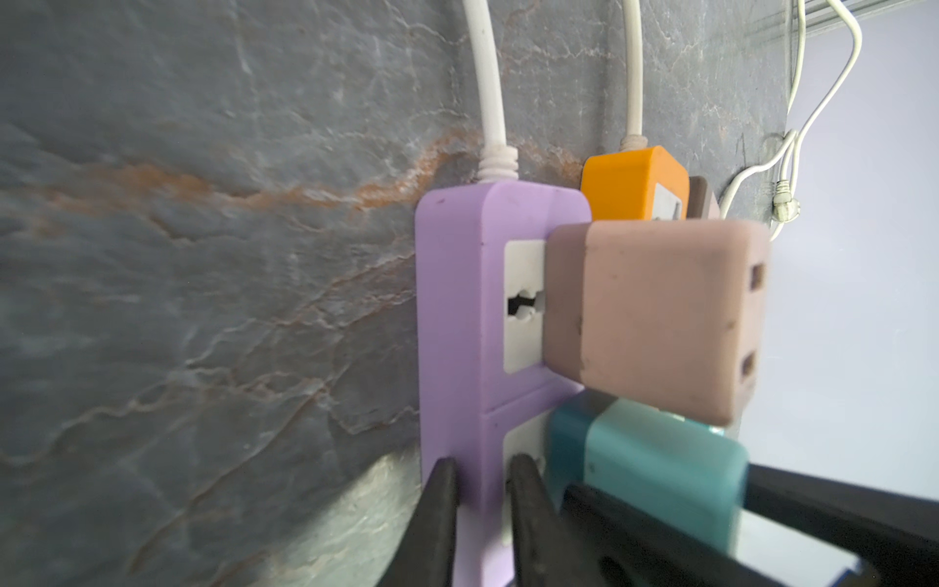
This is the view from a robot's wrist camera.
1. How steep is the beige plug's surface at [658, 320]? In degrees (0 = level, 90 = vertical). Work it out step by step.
Normal (right, down, forward): (-0.69, 0.09, -0.72)
Up: (0.64, 0.12, -0.76)
Result: 83 degrees
